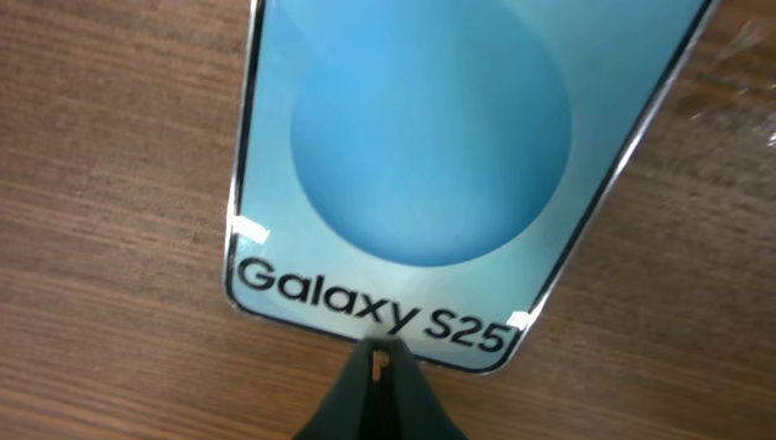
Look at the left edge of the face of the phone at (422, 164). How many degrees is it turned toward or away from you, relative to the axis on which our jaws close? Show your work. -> Normal (right, down, forward): (-0.06, 0.41, -0.91)
Line between the fingertips: (1.00, 0.01, 0.01)
Result: away from me by 4°
